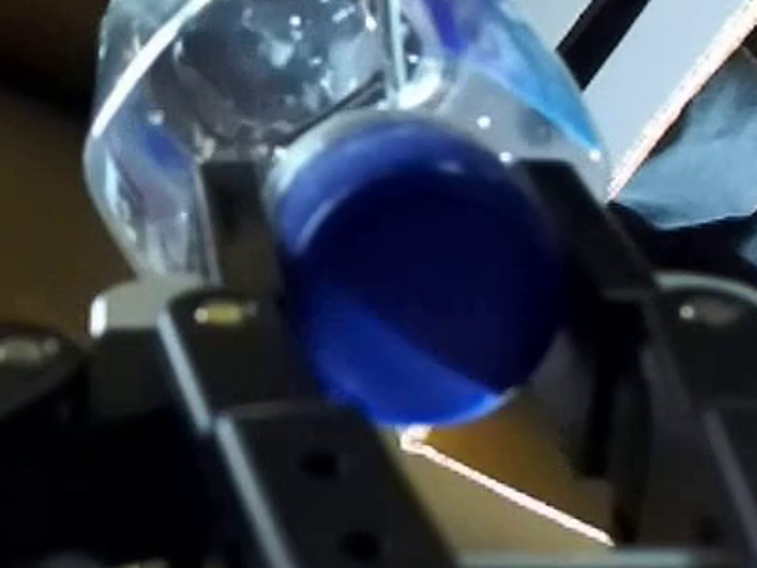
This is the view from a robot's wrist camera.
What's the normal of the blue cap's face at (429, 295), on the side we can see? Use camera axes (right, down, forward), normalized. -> (0.12, 0.31, -0.94)
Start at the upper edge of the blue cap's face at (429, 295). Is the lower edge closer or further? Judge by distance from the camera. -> Further
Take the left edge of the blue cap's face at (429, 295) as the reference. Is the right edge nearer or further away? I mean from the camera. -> Further away
